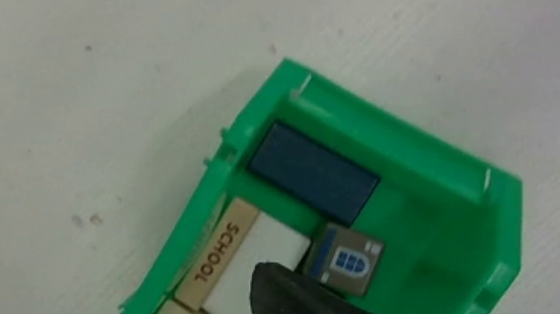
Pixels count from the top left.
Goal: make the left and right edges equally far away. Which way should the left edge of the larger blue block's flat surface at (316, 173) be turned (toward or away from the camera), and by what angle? turn it 5° away from the camera
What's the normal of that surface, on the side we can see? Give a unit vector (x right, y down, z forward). (0.04, 0.01, -1.00)
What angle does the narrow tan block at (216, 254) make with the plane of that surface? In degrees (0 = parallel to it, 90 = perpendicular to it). 6°
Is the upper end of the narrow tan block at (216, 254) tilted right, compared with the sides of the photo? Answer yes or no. yes
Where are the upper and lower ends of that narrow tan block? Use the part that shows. (247, 202) and (185, 305)
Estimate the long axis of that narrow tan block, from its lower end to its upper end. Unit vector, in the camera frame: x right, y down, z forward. (0.50, -0.86, 0.11)
